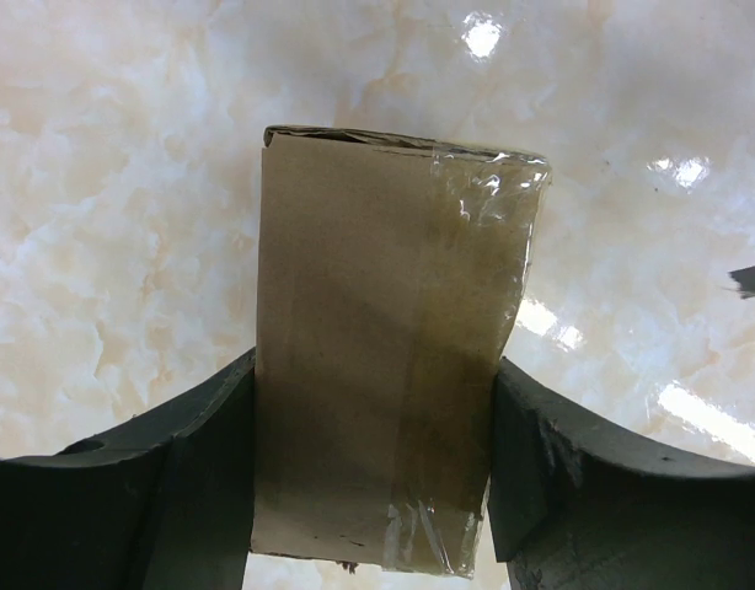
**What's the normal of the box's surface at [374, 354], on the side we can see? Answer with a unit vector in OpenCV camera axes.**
x=-0.02, y=0.22, z=-0.98

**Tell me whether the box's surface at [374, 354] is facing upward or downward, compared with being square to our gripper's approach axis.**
Upward

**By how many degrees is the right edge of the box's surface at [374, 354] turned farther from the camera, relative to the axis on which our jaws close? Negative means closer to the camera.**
-1

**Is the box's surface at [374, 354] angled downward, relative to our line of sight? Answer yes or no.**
Yes

